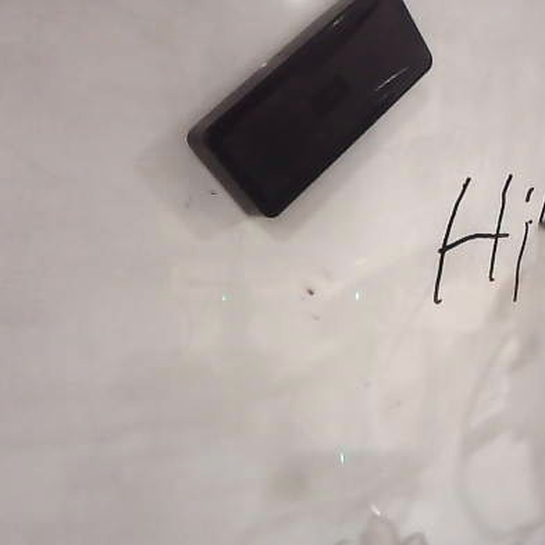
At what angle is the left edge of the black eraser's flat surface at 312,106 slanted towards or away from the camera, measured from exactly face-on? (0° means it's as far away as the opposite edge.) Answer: Towards by 25 degrees.
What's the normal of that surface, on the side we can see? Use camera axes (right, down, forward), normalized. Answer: x=0.37, y=0.14, z=-0.92
